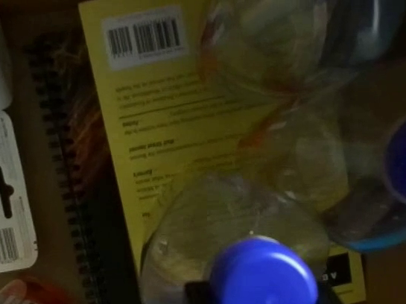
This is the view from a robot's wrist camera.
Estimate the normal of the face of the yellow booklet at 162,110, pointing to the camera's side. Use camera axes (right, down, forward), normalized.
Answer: [0.11, -0.01, -0.99]
